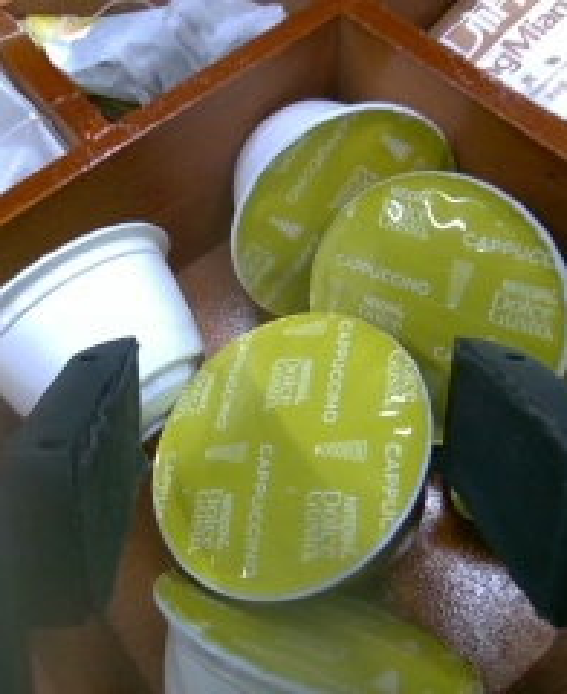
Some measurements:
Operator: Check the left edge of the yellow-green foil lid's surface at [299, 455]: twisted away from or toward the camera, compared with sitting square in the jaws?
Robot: away
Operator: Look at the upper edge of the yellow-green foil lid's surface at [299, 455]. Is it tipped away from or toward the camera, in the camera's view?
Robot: away
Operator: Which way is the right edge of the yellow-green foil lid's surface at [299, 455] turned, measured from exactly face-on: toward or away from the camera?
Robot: toward
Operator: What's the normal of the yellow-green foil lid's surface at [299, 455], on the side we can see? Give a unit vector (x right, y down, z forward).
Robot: x=-0.38, y=-0.53, z=-0.75
